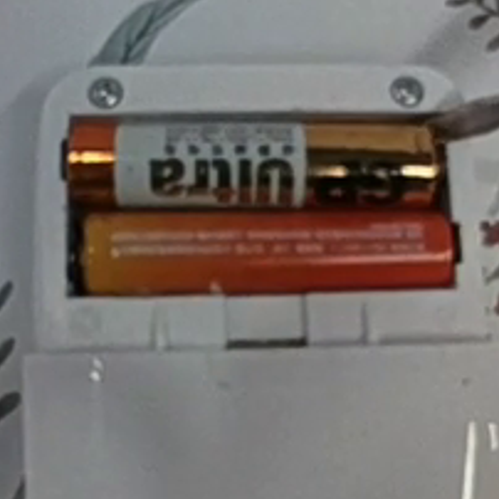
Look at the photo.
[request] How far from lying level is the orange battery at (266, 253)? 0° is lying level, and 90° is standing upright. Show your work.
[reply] Ends: right (455, 257); left (77, 250)
Axis, left to right (right, down, forward): (1.00, 0.02, 0.06)
Up: (0.03, -0.19, -0.98)
Result: 2°
